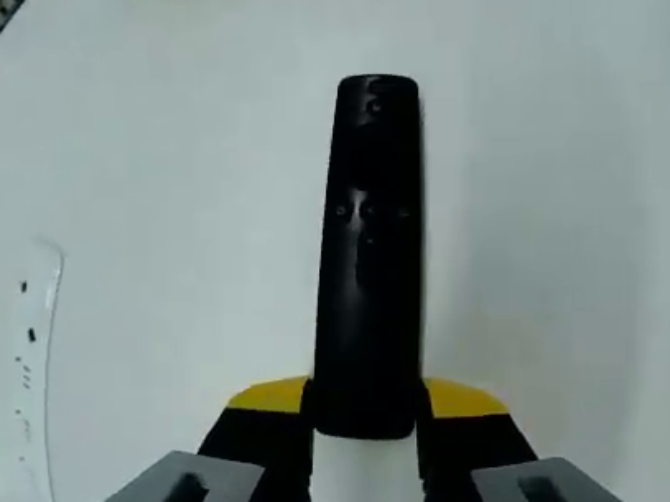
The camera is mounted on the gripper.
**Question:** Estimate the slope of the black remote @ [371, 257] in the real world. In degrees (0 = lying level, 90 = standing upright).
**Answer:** 1 deg

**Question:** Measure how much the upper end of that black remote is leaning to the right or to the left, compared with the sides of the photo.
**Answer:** right by 3 deg

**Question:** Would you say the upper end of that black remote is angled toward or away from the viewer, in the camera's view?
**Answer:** away

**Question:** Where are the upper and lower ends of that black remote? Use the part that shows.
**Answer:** [380, 74] and [361, 439]

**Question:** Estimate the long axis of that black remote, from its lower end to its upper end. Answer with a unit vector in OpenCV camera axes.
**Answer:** (0.08, -0.98, 0.16)

